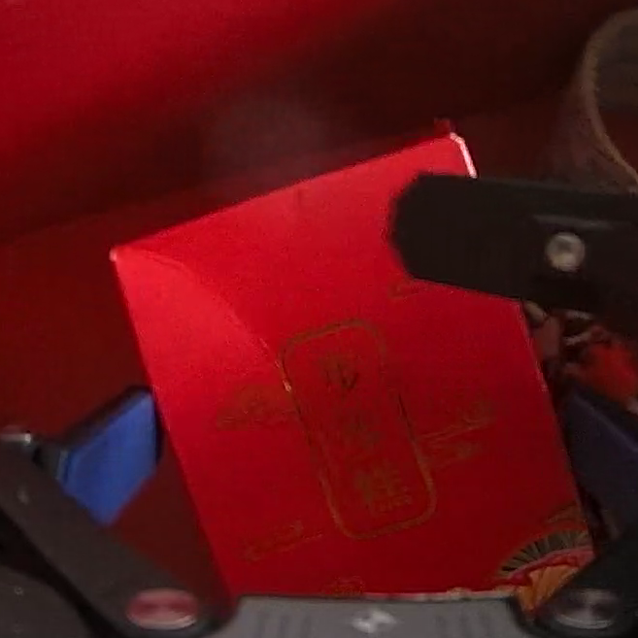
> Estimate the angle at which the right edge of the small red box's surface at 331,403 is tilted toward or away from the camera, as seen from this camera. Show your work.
Normal (right, down, forward): [-0.05, 0.01, -1.00]
Result: toward by 2 degrees
